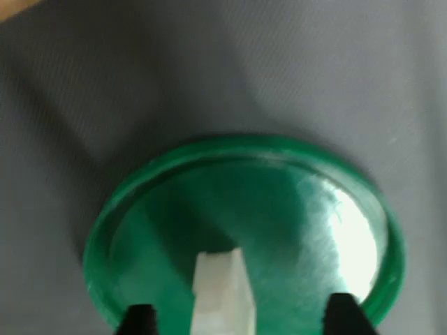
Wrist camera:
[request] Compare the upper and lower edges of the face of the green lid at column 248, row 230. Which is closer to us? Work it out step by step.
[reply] Normal (right, down, forward): (-0.01, 0.53, -0.85)
Result: Upper
